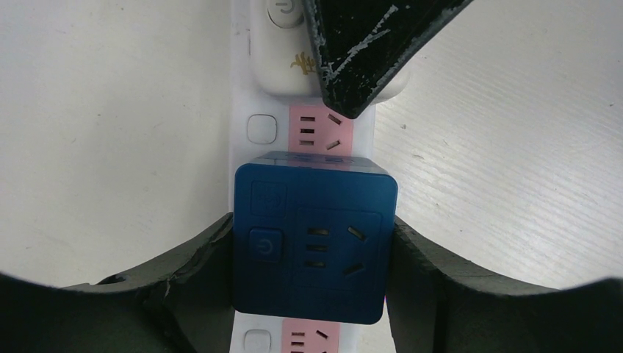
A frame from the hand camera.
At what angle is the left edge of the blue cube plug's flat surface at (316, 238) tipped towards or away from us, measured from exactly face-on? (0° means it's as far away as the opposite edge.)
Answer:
Away from us by 2°.
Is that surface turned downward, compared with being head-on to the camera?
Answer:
Yes.
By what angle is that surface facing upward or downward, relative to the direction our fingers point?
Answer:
Upward by 42°.
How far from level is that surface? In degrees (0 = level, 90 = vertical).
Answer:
1°.
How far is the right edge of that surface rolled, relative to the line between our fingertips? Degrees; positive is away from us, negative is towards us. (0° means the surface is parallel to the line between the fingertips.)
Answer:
-2
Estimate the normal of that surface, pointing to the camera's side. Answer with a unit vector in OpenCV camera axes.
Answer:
[-0.05, 0.13, -0.99]
